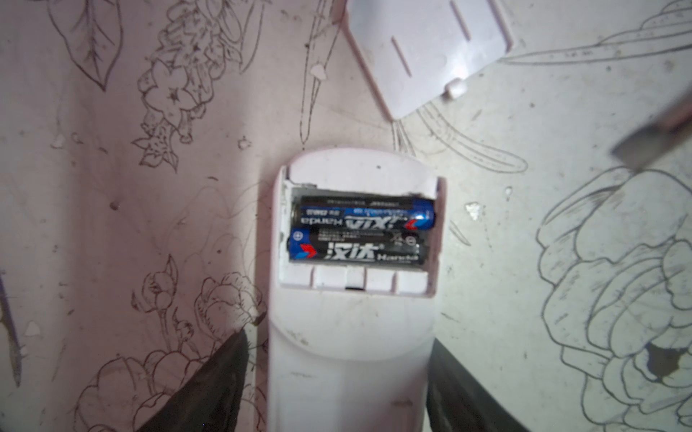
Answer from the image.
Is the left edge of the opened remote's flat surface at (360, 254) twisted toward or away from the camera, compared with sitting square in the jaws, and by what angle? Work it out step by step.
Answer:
Normal (right, down, forward): x=0.07, y=-0.02, z=-1.00
Line between the fingertips: x=1.00, y=0.00, z=0.07
Result: 0°
